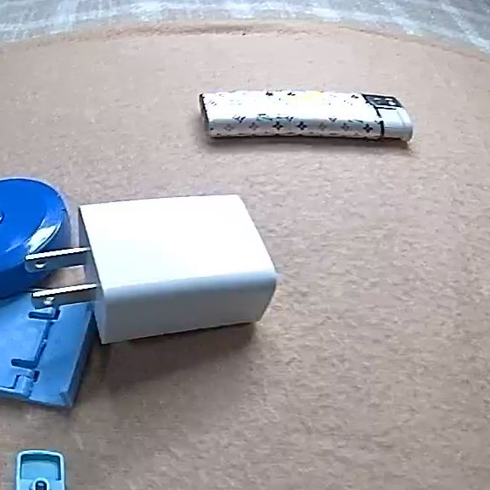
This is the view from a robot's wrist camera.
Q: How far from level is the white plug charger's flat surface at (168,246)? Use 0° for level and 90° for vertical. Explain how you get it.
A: Normal (right, down, forward): x=0.27, y=-0.64, z=-0.72
Up: x=0.04, y=-0.62, z=-0.78
Result: 14 deg.
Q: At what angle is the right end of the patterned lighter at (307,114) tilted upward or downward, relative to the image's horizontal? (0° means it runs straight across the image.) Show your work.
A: Ends: right (412,120); left (201,118)
Result: 1 deg down.
